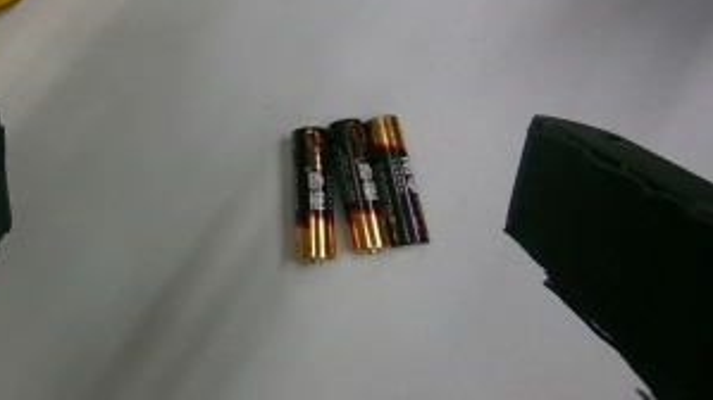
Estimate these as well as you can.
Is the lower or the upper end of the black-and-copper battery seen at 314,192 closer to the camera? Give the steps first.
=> Ends: lower 316,260; upper 311,127
Axis, upper to lower (right, down, forward): [0.04, 0.99, -0.14]
Result: lower
